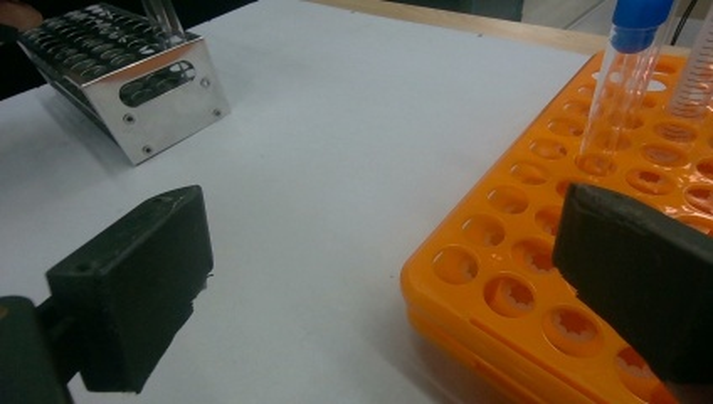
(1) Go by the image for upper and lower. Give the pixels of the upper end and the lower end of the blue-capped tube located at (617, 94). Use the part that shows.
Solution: (650, 0) and (590, 174)
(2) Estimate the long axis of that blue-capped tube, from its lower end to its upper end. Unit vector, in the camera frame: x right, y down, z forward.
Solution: [-0.31, -0.52, -0.79]
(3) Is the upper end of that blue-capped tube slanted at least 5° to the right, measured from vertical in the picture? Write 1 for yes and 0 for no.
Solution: 1
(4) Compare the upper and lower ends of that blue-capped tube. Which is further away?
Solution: the lower end
